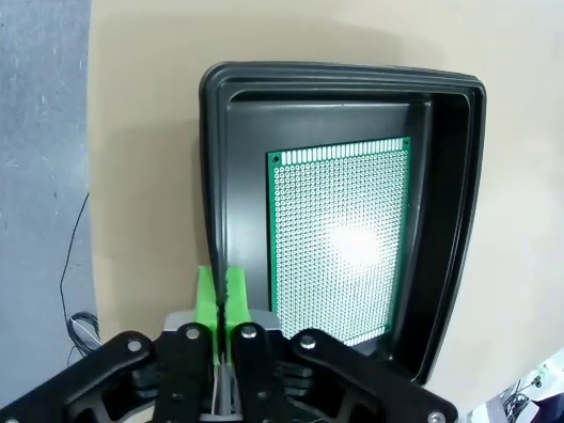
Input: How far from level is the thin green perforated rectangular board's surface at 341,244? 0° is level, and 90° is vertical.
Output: 2 degrees
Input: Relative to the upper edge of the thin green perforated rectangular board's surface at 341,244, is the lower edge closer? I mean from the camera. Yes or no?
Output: no
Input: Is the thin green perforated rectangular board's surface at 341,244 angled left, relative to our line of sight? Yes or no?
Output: no
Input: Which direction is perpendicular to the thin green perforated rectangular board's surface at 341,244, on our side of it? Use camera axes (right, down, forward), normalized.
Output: [0.36, 0.31, -0.88]
